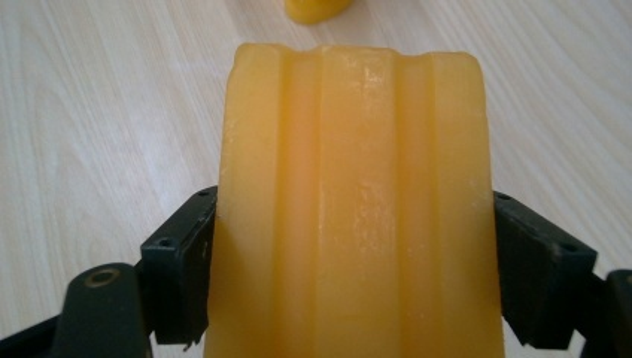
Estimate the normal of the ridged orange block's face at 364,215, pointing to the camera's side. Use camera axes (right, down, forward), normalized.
[0.00, -0.19, -0.98]
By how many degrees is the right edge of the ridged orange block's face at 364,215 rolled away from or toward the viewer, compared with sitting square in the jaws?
1° toward the viewer
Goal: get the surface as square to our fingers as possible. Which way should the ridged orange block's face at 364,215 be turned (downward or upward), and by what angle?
turn it 29° downward
